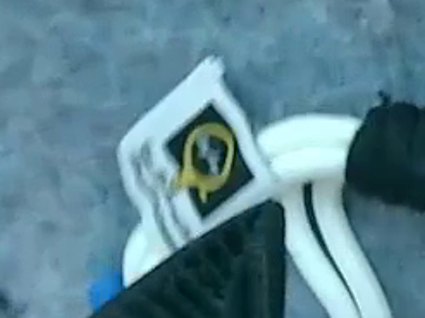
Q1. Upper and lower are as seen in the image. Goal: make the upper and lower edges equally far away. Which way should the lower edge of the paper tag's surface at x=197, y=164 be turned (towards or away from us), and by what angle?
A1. turn it 18° towards us

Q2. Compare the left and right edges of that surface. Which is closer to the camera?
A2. right

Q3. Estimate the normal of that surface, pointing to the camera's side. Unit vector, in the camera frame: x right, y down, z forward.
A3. x=-0.44, y=0.27, z=-0.86

